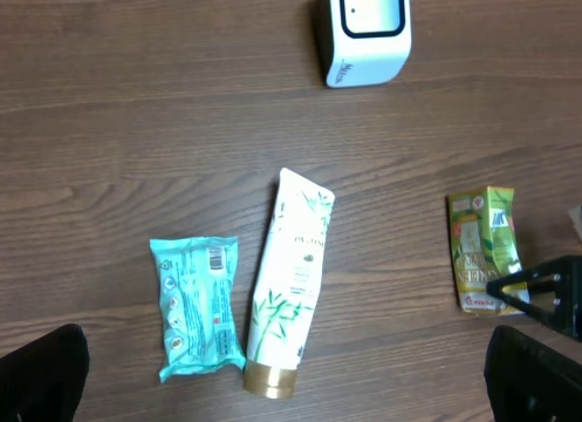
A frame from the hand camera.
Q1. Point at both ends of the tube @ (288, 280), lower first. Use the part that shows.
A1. (267, 397) and (308, 173)

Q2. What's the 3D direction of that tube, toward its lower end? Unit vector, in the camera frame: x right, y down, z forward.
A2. [-0.18, 0.95, -0.25]

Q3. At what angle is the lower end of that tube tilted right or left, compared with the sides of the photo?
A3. 10 degrees left

